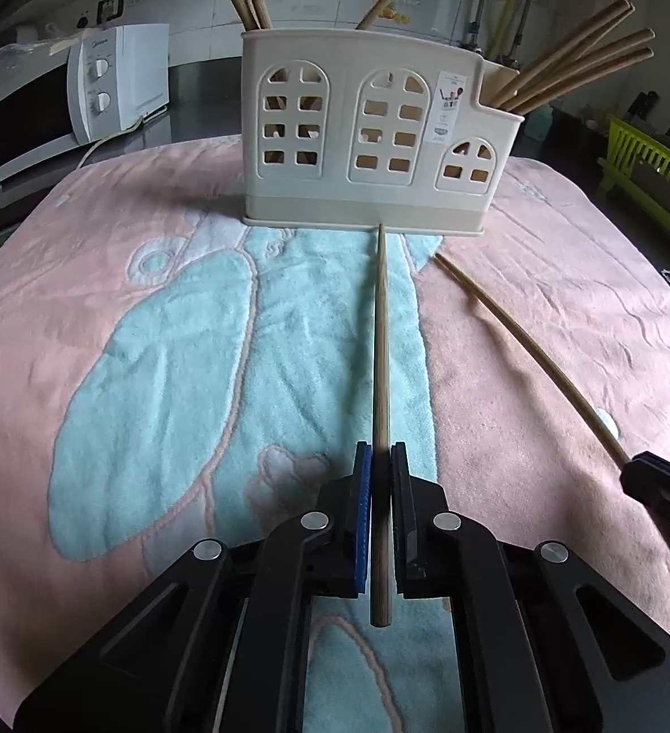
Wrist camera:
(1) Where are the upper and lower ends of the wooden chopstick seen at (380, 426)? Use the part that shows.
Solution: (380, 223) and (381, 627)
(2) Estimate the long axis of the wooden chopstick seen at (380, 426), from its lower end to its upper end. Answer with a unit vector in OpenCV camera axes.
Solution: [0.09, -0.75, 0.66]
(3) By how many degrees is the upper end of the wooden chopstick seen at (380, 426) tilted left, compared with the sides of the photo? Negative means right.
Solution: 0
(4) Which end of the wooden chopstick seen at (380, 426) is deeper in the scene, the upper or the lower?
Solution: the upper end
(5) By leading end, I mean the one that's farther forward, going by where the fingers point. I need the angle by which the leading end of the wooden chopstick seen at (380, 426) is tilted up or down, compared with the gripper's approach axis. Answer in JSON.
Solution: {"direction": "up", "degrees": 33}
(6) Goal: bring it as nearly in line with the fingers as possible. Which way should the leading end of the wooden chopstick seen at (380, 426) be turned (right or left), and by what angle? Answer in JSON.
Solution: {"turn": "none", "degrees": 0}
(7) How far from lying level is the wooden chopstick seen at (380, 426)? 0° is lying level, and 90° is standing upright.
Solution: 5°
